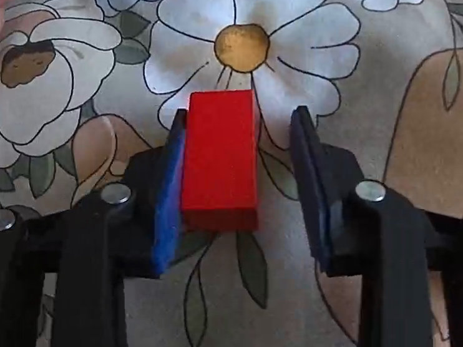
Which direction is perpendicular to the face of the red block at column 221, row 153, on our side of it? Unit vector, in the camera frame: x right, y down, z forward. x=-0.09, y=-0.42, z=-0.90
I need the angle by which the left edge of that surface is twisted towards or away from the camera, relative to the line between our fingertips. 5 degrees away.
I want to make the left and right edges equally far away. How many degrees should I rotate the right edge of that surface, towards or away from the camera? Turn it 7 degrees away from the camera.
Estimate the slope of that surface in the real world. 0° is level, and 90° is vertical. 13 degrees.
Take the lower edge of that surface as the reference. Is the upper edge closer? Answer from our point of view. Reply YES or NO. NO
